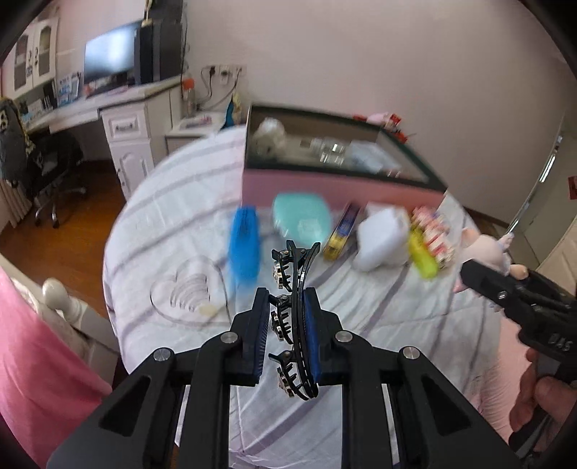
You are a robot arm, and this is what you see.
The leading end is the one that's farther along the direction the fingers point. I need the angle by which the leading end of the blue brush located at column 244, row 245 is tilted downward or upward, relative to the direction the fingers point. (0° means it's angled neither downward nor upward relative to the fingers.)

41° upward

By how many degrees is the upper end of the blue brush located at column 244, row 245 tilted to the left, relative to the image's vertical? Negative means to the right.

2

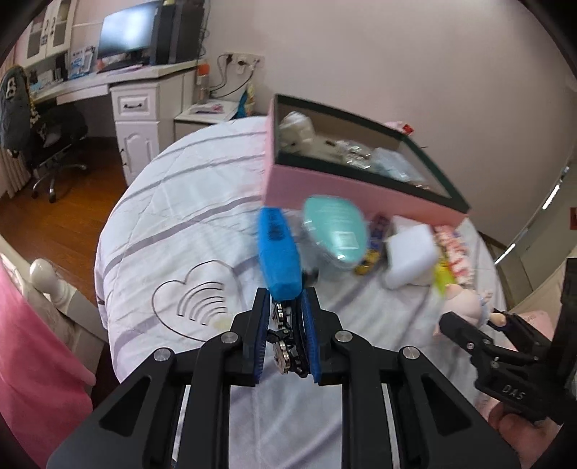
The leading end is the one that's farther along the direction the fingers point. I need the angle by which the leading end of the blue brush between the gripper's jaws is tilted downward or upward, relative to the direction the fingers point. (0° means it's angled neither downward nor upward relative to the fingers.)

22° upward

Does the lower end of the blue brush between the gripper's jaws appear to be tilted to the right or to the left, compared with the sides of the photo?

to the right

